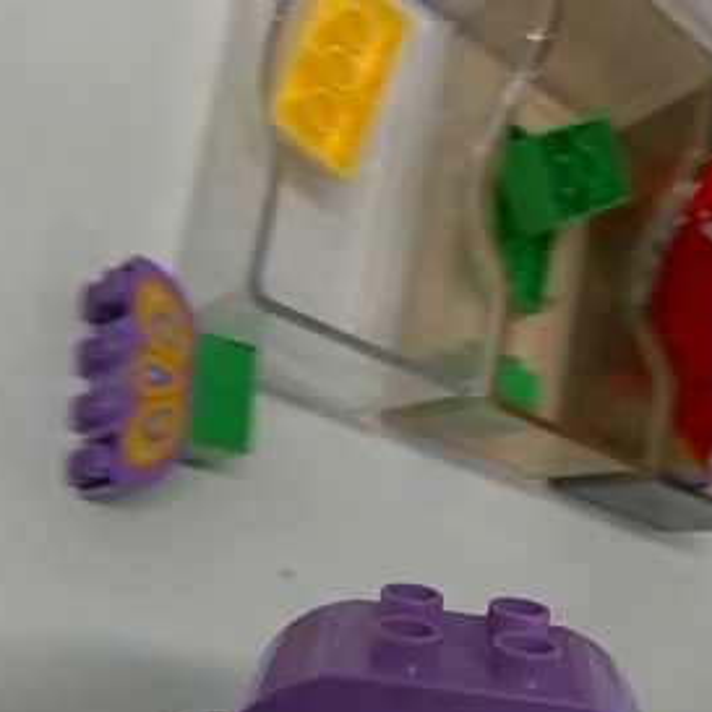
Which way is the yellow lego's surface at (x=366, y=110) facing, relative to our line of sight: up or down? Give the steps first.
Normal (right, down, forward): x=0.56, y=-0.17, z=-0.81
Result: up
